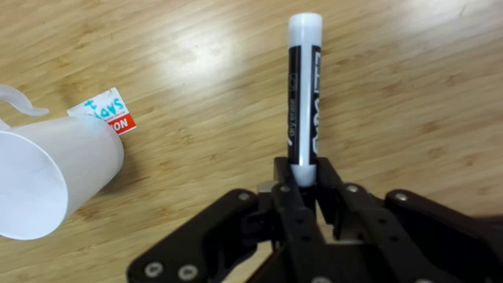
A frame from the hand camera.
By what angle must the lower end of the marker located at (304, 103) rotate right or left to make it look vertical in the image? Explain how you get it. Ends: lower (303, 186); upper (305, 12)
Result: turn it 1 degree right
